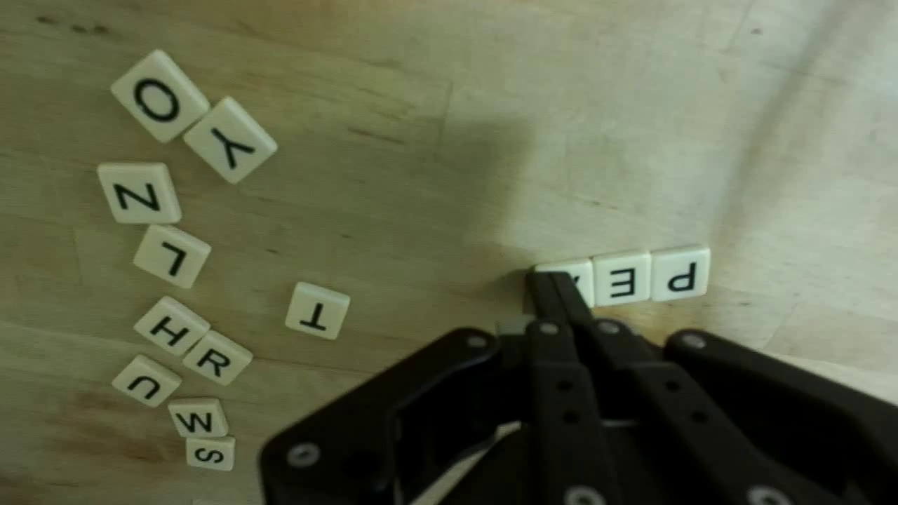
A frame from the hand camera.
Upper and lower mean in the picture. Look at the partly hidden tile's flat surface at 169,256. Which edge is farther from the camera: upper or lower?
lower

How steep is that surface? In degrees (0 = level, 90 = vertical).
1 degree

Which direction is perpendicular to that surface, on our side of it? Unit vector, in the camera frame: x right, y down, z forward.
[-0.01, 0.51, -0.86]

